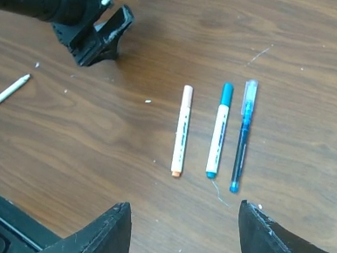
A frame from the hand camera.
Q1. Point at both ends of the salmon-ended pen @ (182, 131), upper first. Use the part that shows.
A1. (188, 85) and (175, 176)

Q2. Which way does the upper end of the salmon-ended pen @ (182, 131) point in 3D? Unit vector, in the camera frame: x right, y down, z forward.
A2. [0.15, -0.95, 0.28]

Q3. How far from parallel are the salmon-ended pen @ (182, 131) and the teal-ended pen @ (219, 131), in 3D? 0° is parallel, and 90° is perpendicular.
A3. 5°

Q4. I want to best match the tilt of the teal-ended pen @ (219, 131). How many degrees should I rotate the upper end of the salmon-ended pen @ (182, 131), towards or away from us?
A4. Turn it 2° towards us

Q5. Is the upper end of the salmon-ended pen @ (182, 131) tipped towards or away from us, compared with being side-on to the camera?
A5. Away

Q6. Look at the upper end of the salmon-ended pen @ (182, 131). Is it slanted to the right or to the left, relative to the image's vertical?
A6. Right

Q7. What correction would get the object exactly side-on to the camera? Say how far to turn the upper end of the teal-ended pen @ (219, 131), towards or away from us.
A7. Turn it 15° towards us

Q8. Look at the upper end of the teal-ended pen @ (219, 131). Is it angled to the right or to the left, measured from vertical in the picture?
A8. Right

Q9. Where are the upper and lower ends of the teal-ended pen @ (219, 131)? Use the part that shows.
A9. (229, 83) and (209, 178)

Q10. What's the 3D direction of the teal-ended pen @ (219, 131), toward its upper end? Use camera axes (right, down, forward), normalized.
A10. [0.22, -0.94, 0.24]

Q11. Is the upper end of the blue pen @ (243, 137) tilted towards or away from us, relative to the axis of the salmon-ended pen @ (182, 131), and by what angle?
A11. 1° towards

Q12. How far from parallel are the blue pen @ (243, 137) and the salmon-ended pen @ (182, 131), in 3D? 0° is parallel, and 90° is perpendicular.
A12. 3°

